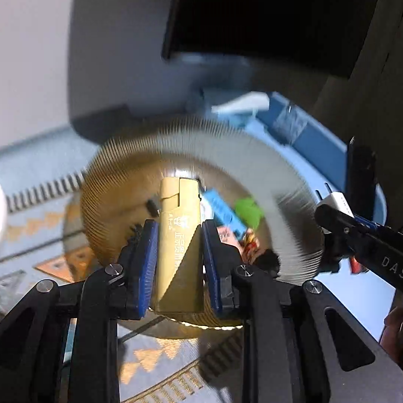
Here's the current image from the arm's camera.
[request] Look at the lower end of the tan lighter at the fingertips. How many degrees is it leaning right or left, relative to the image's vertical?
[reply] left by 1 deg
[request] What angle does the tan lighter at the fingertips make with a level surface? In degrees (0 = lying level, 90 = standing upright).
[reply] 9 deg
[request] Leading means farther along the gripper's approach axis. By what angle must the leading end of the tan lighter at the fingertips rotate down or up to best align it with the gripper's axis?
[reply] turn it down by 38 deg
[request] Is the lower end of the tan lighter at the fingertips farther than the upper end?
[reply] nope
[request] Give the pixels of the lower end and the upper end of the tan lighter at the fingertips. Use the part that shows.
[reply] x=177, y=312 and x=179, y=177
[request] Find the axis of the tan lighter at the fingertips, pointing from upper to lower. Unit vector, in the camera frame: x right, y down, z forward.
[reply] [0.04, 0.88, -0.47]
